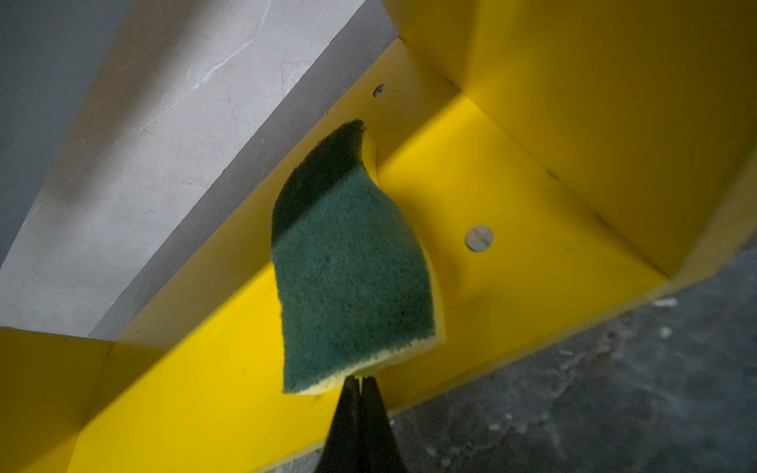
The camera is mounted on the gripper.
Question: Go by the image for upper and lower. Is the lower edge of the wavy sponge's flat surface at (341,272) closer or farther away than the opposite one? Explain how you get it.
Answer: Normal (right, down, forward): [-0.55, -0.35, -0.76]
Result: closer

